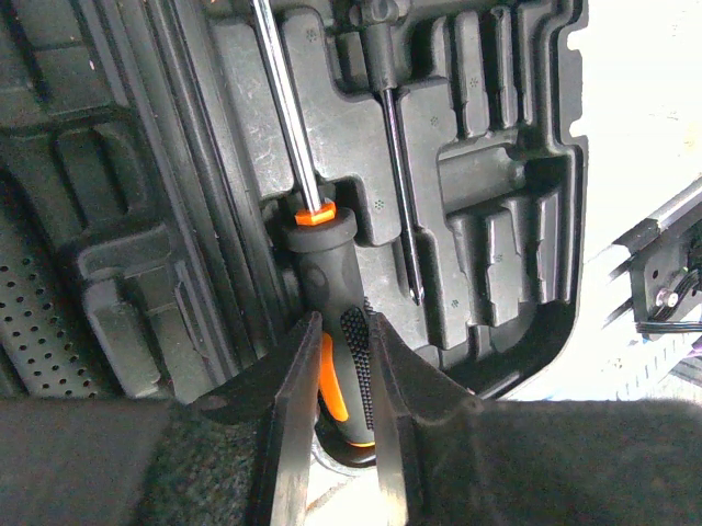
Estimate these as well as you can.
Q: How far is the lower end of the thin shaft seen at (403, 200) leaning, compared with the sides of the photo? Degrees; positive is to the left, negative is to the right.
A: -8
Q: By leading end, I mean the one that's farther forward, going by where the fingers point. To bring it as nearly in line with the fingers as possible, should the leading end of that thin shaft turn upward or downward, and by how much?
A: turn it downward by 60 degrees
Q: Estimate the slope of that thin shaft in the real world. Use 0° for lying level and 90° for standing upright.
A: 1 degree
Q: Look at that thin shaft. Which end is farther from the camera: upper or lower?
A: the lower end
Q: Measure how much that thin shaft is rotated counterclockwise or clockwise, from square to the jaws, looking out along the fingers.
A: counterclockwise by 12 degrees
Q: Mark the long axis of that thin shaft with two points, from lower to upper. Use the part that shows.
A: (417, 304) and (388, 88)
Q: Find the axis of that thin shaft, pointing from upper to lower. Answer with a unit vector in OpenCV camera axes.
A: [0.17, 0.93, 0.32]
